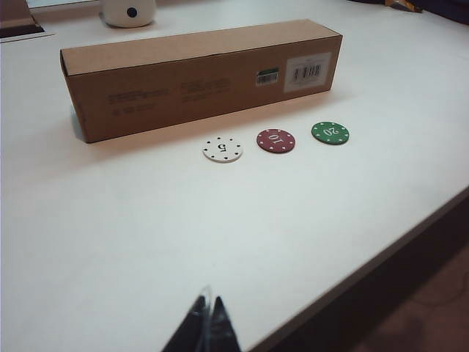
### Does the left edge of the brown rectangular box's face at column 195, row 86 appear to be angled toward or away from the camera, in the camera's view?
toward the camera

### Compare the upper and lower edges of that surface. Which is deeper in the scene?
the lower edge

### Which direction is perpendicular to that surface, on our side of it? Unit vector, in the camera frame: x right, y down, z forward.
[0.44, 0.58, -0.69]

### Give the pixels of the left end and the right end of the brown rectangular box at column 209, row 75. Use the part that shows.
column 72, row 101 and column 342, row 49

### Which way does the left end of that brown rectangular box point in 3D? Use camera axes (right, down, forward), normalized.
[-0.89, 0.29, -0.35]

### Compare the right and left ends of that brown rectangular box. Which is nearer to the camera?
the left end

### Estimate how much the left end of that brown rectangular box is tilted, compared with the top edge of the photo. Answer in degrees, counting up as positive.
-11

